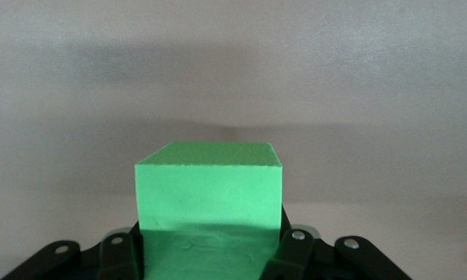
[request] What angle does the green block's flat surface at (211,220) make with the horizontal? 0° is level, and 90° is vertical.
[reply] 6 degrees
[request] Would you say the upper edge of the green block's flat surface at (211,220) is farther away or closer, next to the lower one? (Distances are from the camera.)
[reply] closer
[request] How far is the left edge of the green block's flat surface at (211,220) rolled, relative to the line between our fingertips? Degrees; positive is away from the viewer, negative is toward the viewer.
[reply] 1
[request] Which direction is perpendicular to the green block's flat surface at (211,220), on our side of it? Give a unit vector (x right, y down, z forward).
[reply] [-0.01, 0.22, -0.98]
